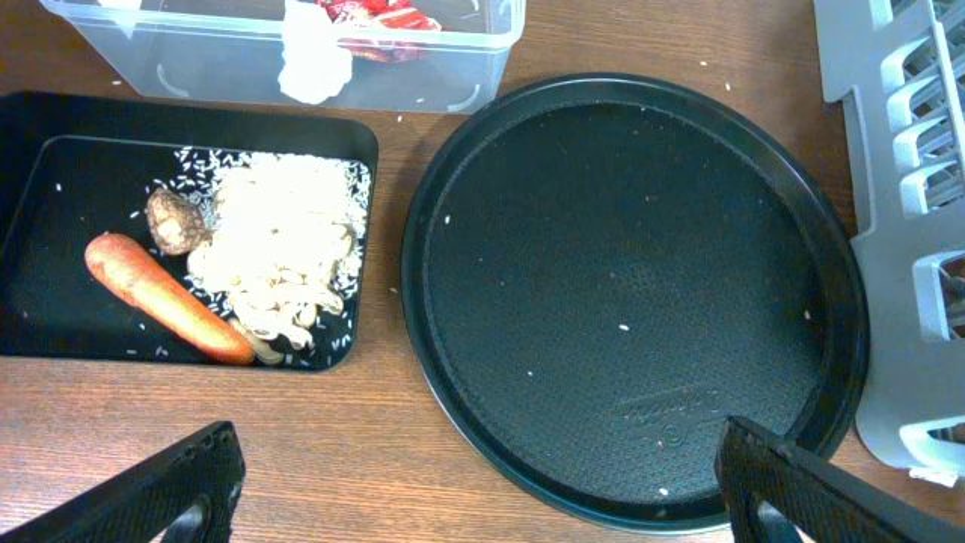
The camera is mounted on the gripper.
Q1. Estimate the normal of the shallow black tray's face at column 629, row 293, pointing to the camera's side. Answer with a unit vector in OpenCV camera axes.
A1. [0.11, -0.32, -0.94]

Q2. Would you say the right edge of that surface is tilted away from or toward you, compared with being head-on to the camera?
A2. away from me

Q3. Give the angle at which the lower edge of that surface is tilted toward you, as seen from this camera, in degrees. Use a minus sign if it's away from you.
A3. 18

